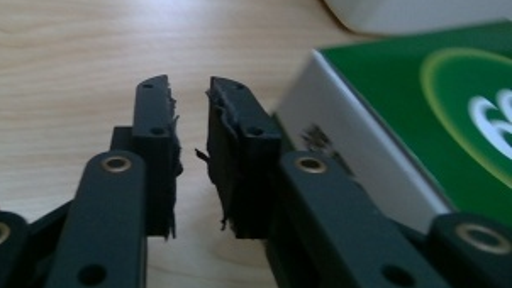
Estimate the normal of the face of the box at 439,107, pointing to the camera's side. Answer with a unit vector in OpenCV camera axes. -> (0.33, -0.55, -0.77)
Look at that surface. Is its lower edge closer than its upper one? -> yes
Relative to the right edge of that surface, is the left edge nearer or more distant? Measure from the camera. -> nearer
